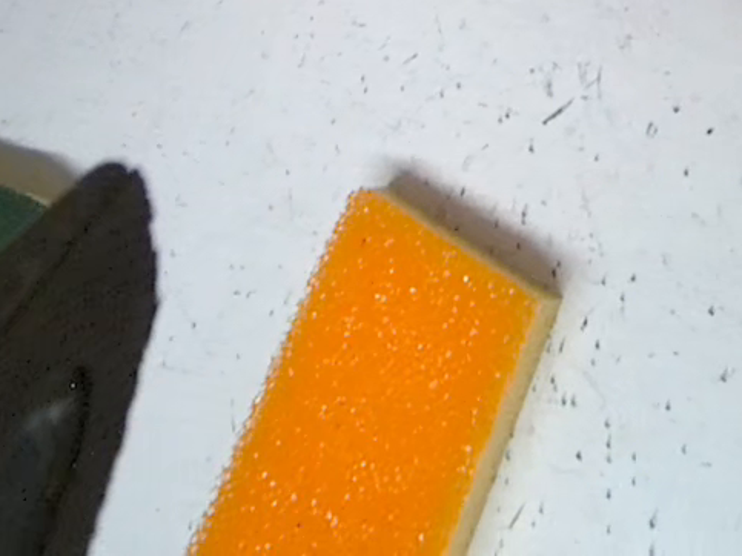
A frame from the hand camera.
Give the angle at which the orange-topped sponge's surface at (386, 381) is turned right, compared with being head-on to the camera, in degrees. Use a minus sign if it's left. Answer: -29
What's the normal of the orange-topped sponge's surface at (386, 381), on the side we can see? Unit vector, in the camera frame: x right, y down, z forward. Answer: x=-0.51, y=-0.03, z=-0.86
